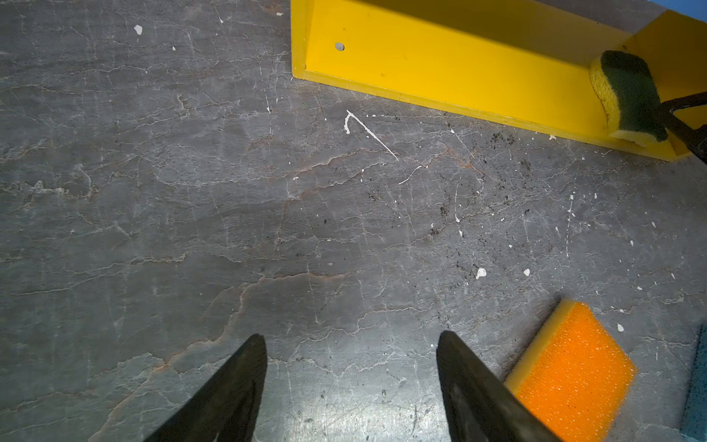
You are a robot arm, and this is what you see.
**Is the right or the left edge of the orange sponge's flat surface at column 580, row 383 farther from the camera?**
Right

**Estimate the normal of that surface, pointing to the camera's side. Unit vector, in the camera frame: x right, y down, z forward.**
x=0.19, y=-0.26, z=-0.95

